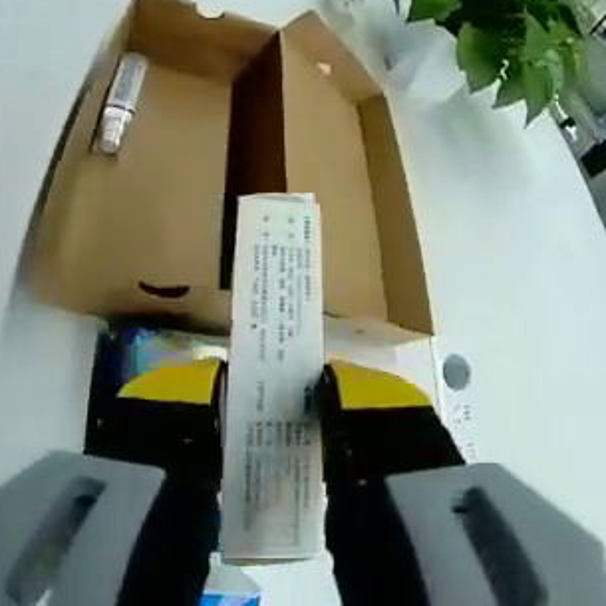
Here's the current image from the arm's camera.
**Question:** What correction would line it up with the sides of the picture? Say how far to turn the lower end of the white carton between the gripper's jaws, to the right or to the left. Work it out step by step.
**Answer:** Ends: lower column 275, row 562; upper column 274, row 195
Result: 0 deg.

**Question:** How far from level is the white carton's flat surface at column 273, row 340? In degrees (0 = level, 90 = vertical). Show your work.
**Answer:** Normal (right, down, forward): x=0.24, y=-0.28, z=-0.93
Up: x=0.44, y=-0.32, z=-0.84
Result: 13 deg.

